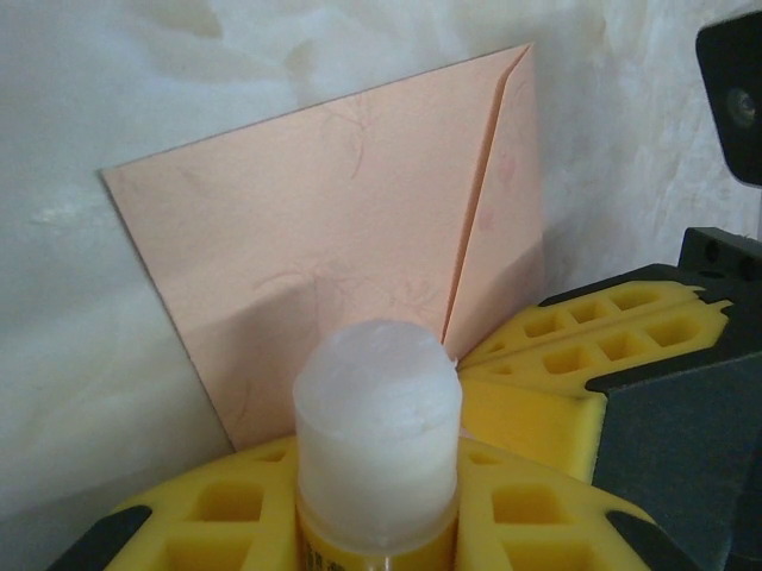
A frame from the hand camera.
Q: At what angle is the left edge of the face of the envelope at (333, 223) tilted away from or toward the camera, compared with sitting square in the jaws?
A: 43 deg toward
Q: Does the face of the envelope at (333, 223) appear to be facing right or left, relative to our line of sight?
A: right
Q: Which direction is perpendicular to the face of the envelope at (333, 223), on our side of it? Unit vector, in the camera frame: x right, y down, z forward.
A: (0.69, 0.11, -0.72)
